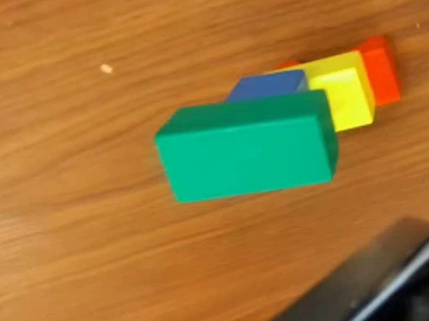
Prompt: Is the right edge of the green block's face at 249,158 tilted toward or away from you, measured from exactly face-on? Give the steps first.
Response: Normal (right, down, forward): x=-0.28, y=0.48, z=-0.83
Result: Toward me.

